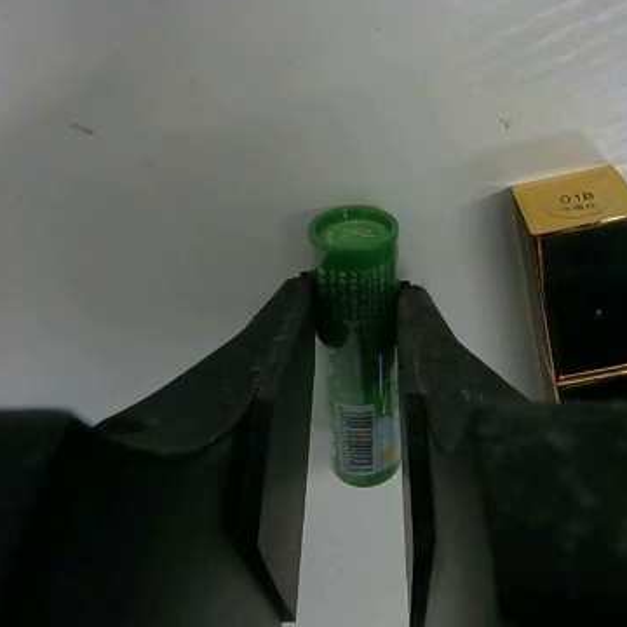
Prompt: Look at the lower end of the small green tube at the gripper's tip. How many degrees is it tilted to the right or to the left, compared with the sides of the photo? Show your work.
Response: Ends: lower <366, 485>; upper <351, 206>
Result: right by 3 degrees

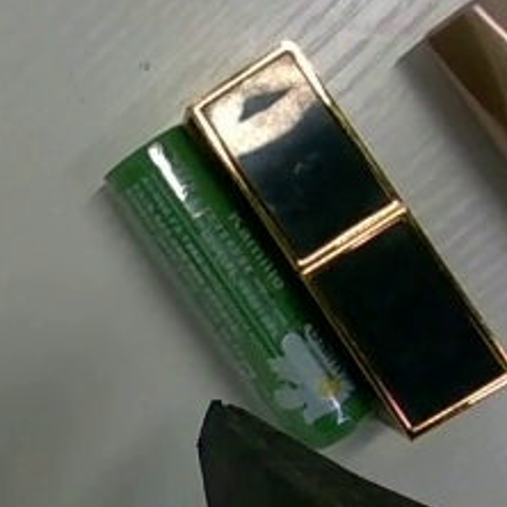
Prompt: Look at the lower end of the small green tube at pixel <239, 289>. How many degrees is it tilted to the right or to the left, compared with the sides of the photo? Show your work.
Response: Ends: lower <340, 439>; upper <143, 146>
Result: right by 34 degrees

